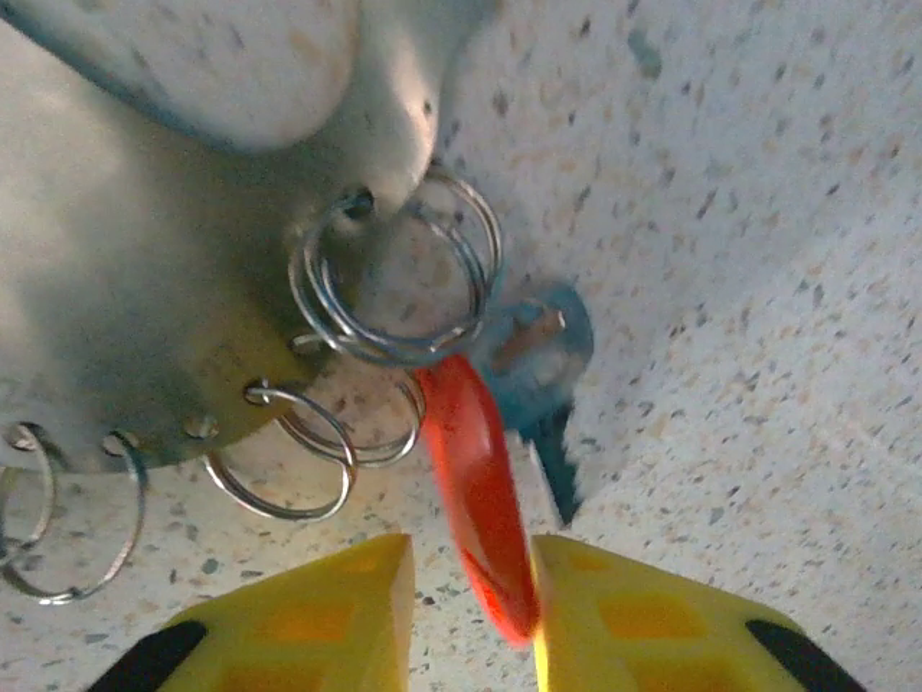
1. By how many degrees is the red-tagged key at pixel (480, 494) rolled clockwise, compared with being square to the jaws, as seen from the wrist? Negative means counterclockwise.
-15
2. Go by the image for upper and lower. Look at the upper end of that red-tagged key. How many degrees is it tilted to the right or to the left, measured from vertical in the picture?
to the left by 15°
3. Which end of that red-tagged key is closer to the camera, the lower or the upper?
the upper end
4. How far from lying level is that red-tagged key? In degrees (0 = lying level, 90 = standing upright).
26°
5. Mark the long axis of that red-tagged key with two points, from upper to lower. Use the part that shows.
(443, 359) and (521, 645)
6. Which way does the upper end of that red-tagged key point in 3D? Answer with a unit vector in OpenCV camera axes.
(-0.26, -0.96, -0.08)
